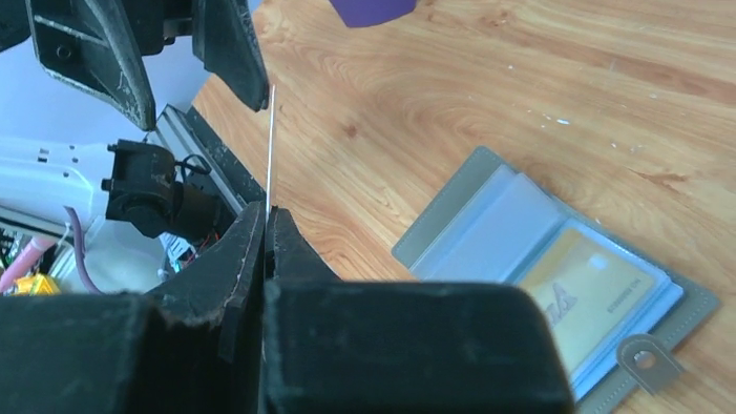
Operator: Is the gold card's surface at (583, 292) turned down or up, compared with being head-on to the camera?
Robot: Up.
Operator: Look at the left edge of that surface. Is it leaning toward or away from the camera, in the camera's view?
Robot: Away from the camera.
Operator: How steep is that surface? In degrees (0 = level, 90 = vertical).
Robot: 1°.
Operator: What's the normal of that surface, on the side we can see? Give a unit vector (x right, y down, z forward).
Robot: x=-0.55, y=-0.32, z=-0.77
